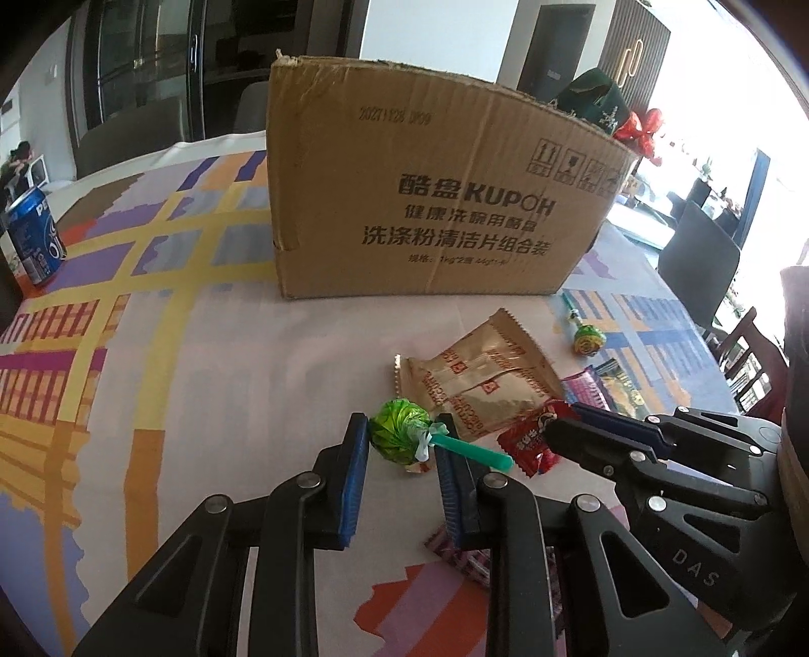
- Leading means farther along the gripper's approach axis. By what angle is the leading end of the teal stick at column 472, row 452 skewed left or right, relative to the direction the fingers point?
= Left by 43 degrees
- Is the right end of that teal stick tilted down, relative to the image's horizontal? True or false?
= True
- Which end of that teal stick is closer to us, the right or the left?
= The right end
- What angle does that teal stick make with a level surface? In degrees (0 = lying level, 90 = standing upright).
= 36 degrees
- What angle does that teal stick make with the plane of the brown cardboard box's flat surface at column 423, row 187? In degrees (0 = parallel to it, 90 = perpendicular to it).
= 39 degrees
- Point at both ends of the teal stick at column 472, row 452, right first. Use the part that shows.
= column 512, row 467 and column 432, row 435
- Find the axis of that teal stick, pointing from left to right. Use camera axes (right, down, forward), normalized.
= (0.69, 0.10, -0.71)
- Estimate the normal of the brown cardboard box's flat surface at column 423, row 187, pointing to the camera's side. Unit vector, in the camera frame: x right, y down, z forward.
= (0.20, 0.79, -0.58)
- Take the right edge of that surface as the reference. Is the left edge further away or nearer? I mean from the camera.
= Nearer
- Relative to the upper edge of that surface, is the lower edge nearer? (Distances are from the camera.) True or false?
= False
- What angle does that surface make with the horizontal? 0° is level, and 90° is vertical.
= 88 degrees
